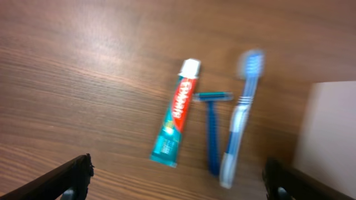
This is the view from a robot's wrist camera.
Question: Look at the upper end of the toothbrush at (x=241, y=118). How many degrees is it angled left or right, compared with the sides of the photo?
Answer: 14° right

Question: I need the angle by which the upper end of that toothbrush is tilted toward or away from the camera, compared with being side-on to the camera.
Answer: 5° toward the camera

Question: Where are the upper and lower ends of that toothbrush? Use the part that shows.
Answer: (x=258, y=49) and (x=223, y=186)

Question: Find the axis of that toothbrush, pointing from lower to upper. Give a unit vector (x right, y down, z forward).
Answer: x=0.23, y=-0.97, z=-0.06

